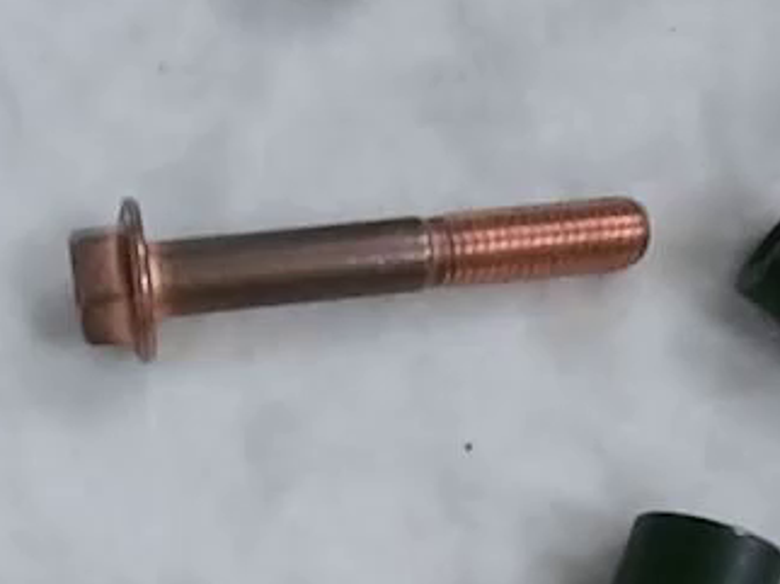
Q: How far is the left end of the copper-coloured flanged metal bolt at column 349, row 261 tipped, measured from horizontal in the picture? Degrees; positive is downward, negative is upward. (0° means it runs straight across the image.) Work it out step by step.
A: Ends: left column 73, row 291; right column 650, row 229
Result: 6
